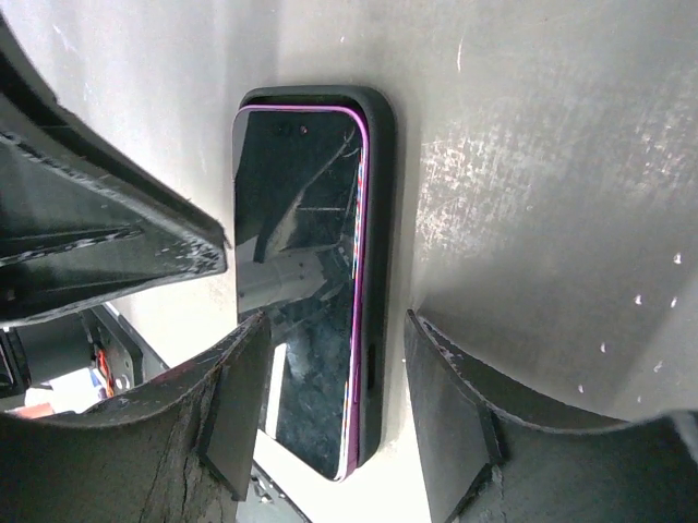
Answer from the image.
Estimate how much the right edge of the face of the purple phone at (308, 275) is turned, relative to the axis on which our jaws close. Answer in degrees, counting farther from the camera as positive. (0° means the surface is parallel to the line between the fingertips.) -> -43
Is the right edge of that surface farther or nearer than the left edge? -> Nearer
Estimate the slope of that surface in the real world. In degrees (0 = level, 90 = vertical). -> 3°
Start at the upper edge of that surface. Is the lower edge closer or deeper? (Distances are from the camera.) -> Deeper
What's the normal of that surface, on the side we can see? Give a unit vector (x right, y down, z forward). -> x=-0.67, y=0.17, z=-0.72
